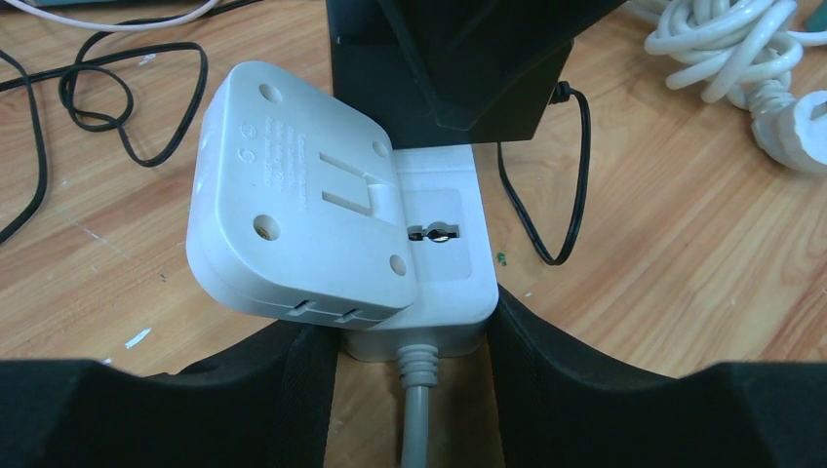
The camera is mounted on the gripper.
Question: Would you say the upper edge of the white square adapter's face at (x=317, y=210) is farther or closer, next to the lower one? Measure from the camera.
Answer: farther

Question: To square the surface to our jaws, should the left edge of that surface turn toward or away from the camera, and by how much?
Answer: turn it away from the camera by 42 degrees

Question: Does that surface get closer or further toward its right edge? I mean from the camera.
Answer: further

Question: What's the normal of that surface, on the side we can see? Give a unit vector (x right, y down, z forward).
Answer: [0.66, -0.49, -0.57]

